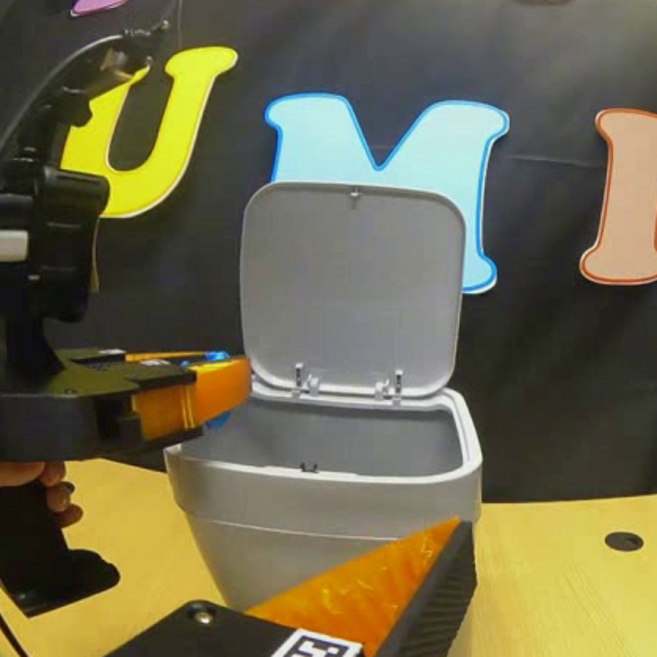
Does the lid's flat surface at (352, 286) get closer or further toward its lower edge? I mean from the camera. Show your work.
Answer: Normal (right, down, forward): [-0.15, 0.38, -0.91]
Result: further
